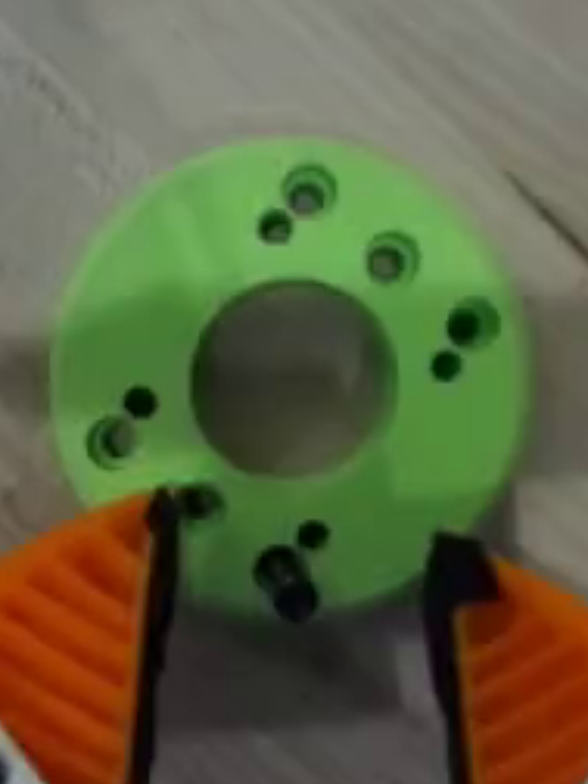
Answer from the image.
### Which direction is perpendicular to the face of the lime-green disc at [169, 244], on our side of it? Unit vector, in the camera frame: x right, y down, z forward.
x=0.07, y=0.00, z=-1.00

